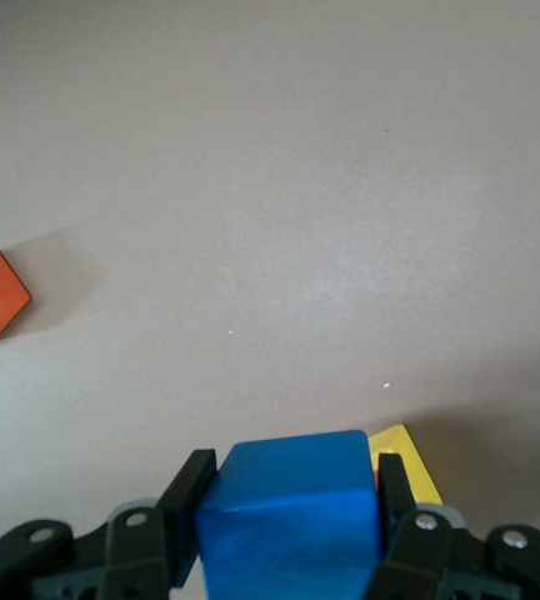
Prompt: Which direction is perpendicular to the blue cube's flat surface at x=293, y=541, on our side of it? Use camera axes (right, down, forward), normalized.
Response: (-0.03, 0.22, -0.98)

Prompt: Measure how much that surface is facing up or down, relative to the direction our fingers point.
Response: Down by 6°

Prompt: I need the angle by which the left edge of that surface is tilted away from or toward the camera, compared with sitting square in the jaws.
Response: Toward by 5°

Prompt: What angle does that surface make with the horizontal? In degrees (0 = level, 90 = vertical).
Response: 25°

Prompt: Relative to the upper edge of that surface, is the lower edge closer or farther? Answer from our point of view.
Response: Farther

